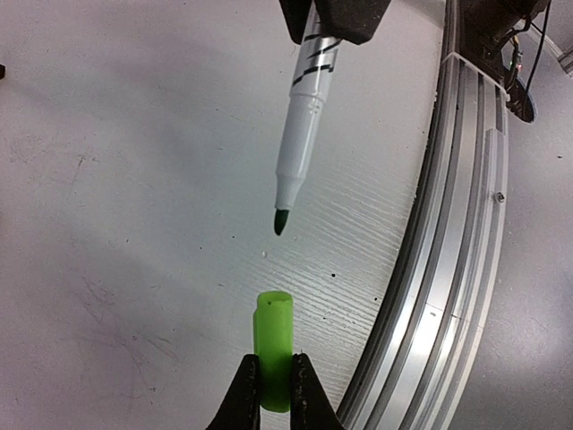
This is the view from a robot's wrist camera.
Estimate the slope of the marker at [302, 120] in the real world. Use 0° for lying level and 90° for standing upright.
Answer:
27 degrees
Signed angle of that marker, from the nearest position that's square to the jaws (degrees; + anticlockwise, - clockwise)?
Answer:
-13
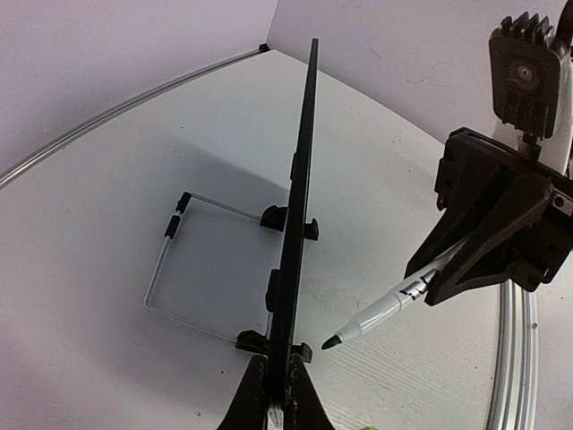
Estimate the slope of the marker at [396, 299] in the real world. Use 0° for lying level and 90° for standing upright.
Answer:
13 degrees
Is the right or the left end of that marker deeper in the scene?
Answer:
The right end
